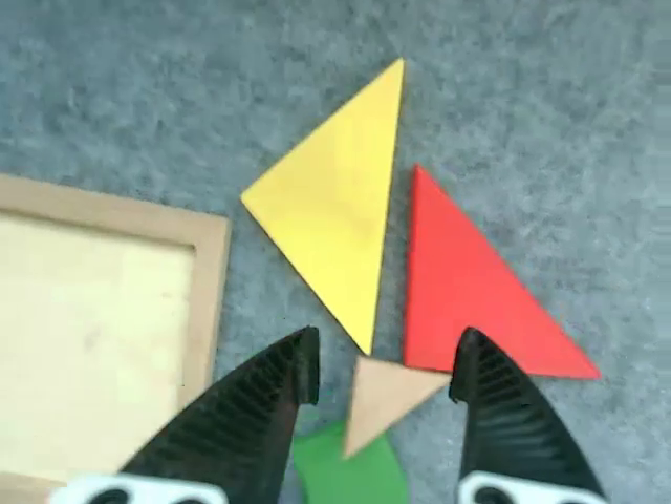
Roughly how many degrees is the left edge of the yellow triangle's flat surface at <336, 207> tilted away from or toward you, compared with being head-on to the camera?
2° away.
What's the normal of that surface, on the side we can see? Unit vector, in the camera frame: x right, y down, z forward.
(-0.04, 0.15, -0.99)
